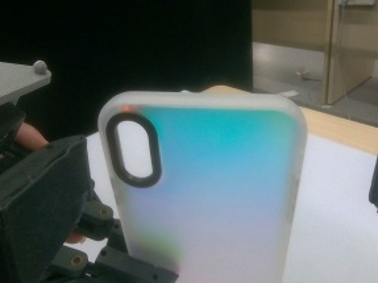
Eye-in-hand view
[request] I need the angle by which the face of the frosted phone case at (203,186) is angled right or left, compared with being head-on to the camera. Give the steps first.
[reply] Normal (right, down, forward): [-0.13, 0.53, -0.84]
Result: 6° left
